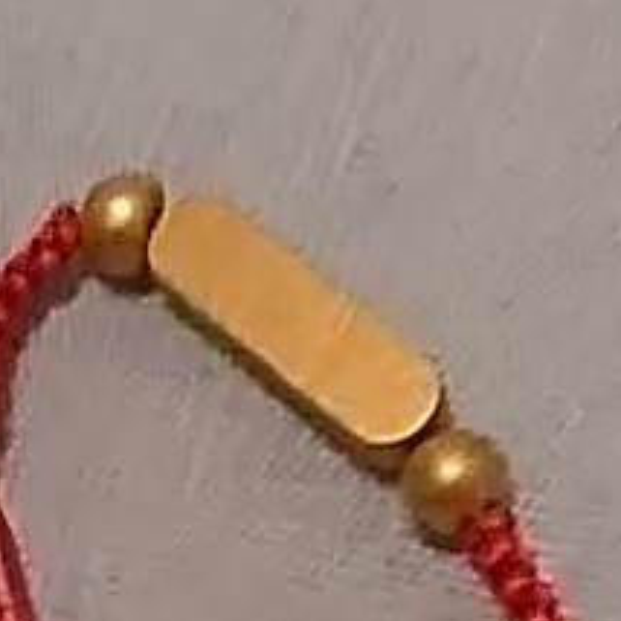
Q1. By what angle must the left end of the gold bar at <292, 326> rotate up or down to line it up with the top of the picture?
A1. Turn it down by 39°.

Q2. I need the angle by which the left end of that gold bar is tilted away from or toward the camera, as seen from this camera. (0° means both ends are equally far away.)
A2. Away from the camera by 27°.

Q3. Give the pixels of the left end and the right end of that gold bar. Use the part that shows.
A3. <157, 215> and <428, 437>

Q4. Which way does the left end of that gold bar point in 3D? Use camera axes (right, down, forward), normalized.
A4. (-0.70, -0.56, 0.45)

